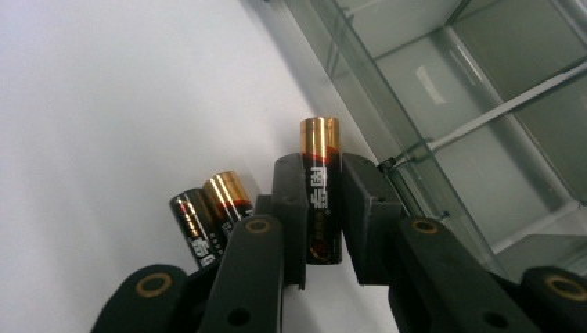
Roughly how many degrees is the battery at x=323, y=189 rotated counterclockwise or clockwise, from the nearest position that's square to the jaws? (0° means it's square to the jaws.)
CCW by 3 degrees
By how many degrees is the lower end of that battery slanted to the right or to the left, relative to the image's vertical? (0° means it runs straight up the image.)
right by 3 degrees
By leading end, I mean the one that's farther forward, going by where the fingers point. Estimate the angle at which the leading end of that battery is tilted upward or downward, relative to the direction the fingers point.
up by 73 degrees
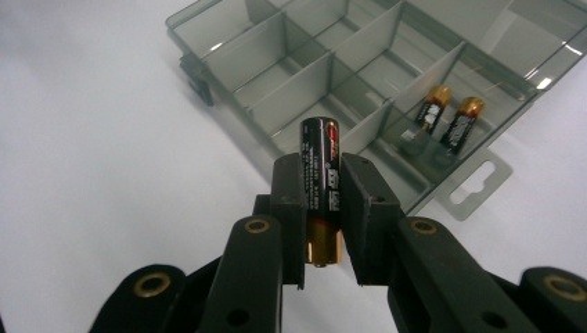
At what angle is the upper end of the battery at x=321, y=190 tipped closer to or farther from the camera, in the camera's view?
farther by 12 degrees
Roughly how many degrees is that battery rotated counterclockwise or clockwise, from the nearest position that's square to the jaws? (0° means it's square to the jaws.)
CCW by 2 degrees
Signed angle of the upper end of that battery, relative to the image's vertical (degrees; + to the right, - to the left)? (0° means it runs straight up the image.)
-3
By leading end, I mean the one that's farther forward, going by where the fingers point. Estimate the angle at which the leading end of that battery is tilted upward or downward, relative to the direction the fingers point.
up by 56 degrees
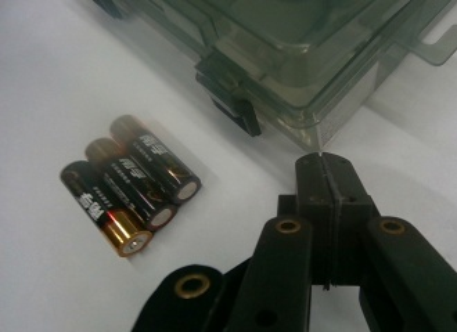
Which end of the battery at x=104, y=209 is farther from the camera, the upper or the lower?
upper
